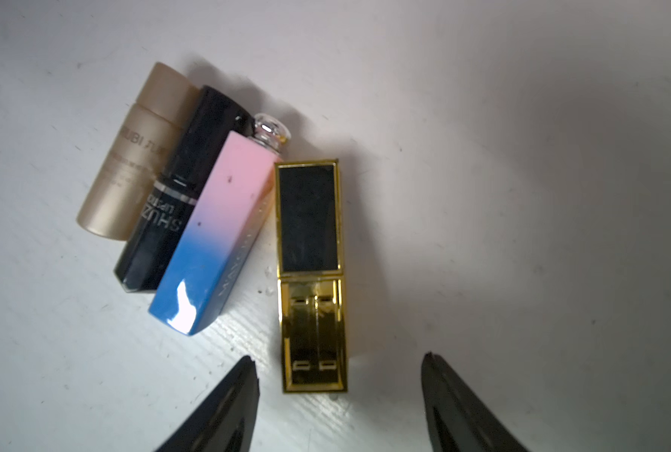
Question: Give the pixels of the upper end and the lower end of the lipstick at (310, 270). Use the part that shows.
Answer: (304, 161) and (316, 395)

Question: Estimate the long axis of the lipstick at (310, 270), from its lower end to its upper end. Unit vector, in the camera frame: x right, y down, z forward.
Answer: (-0.05, -1.00, -0.03)

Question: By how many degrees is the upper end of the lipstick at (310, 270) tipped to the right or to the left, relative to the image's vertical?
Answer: 3 degrees left.

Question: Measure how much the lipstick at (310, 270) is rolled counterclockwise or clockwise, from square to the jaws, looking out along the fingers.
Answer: 4 degrees CCW.

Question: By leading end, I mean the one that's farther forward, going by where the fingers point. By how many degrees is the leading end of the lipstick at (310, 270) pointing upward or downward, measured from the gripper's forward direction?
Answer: 65 degrees up.

